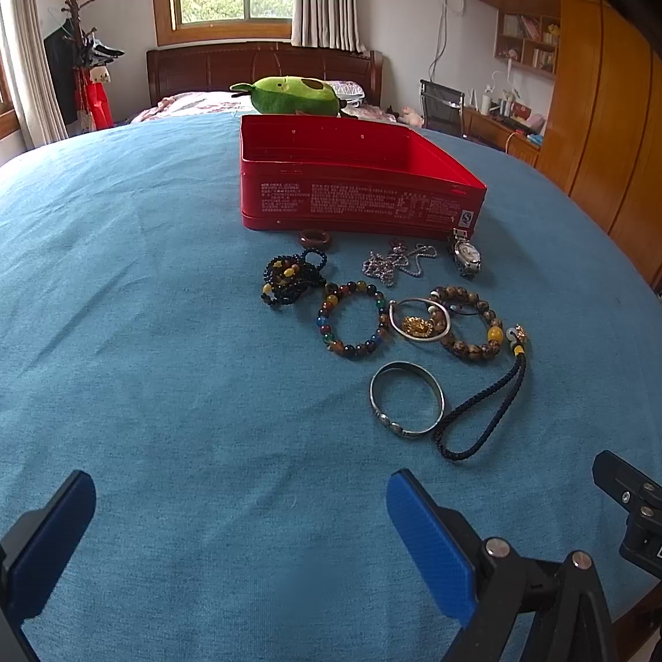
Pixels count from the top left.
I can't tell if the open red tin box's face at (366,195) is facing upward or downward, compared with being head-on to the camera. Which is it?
Down.

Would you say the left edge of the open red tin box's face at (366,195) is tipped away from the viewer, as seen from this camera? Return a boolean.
False

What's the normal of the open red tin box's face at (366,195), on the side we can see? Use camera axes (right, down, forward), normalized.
x=0.17, y=0.71, z=-0.69

